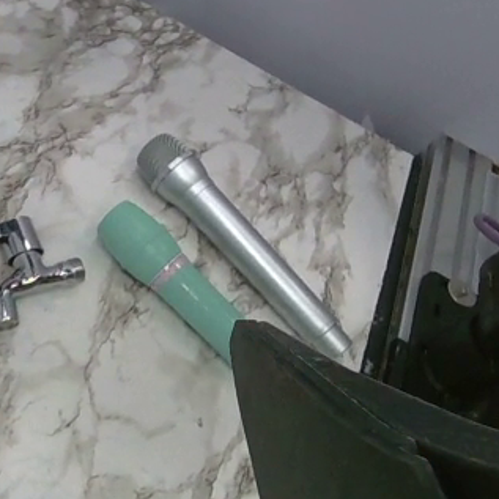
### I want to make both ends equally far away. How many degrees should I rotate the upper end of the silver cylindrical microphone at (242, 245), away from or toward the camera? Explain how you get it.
Ends: upper (147, 143); lower (341, 354)
Axis, lower to upper (right, down, forward): [-0.67, -0.75, -0.01]
Result: 0°

